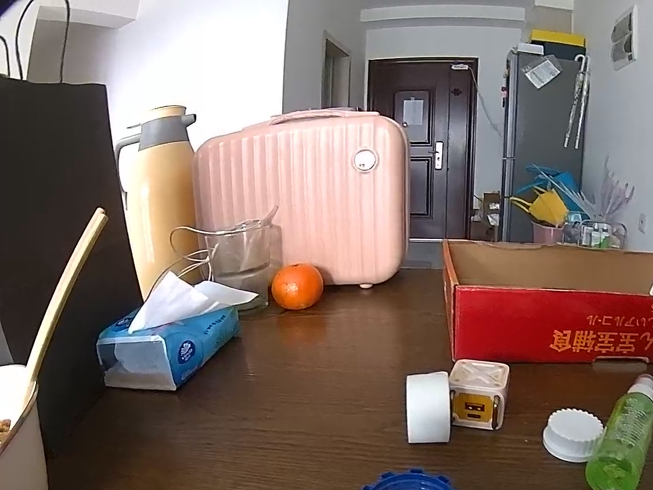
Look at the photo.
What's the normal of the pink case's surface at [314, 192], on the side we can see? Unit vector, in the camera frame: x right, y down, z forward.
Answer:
[-0.24, 0.20, -0.95]
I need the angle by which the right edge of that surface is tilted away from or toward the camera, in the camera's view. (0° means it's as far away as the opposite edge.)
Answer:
Toward the camera by 16°.
